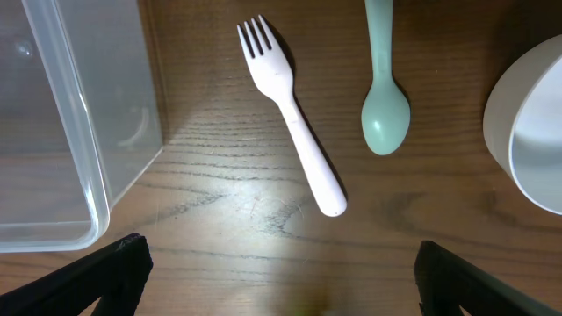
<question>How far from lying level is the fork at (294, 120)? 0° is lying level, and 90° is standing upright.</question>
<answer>3°</answer>
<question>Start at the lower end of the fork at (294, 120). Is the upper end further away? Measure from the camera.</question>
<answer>no</answer>
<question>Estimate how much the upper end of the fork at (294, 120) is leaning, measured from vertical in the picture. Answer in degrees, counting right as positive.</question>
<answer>-25</answer>
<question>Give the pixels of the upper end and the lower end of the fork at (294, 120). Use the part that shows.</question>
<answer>(246, 20) and (338, 215)</answer>
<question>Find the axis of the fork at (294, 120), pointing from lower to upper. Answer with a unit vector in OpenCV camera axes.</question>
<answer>(-0.43, -0.82, -0.37)</answer>
